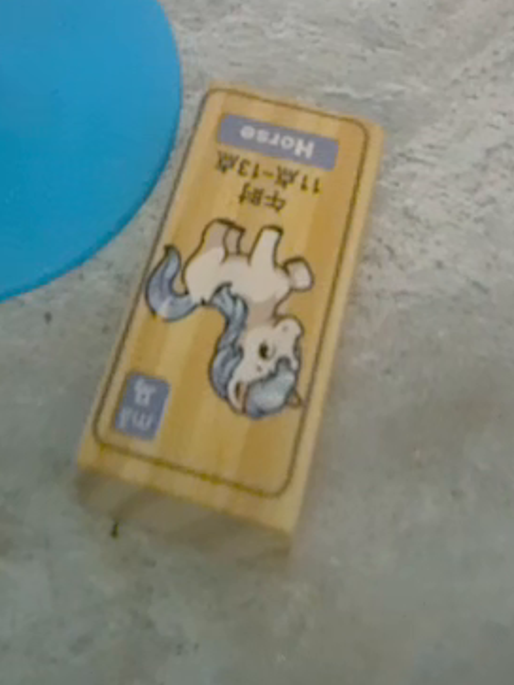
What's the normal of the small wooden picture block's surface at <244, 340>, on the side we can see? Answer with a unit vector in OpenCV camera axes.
[0.02, -0.43, -0.90]
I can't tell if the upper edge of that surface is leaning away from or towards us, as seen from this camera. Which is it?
Away.
